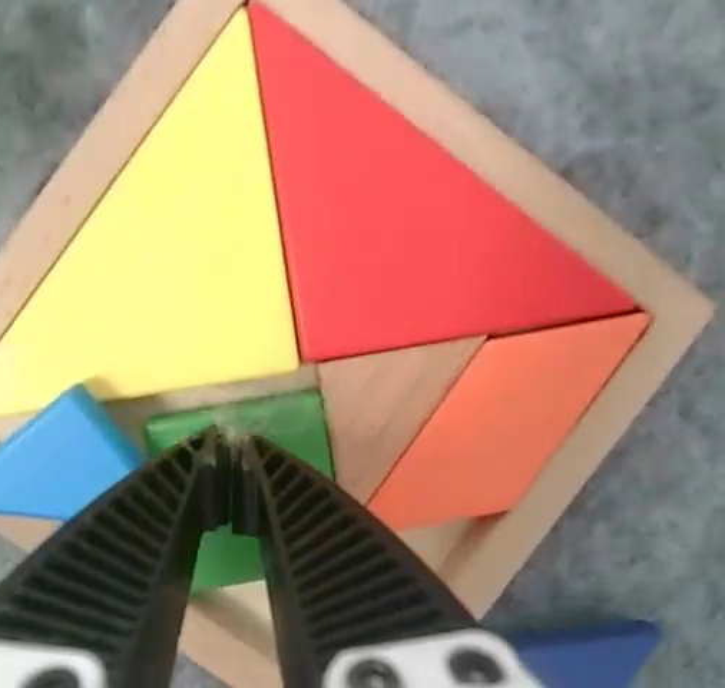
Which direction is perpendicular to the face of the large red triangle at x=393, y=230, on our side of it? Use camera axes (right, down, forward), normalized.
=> x=0.22, y=0.07, z=-0.97
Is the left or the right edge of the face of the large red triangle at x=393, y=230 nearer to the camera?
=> the left edge
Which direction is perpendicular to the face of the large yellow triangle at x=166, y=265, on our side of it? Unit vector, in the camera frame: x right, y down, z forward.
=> x=0.16, y=0.07, z=-0.99
